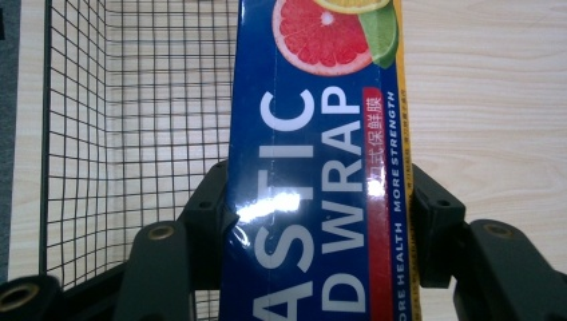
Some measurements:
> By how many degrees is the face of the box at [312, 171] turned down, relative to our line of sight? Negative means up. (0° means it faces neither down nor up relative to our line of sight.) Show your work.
Normal (right, down, forward): [0.00, -0.20, -0.98]
Result: -9
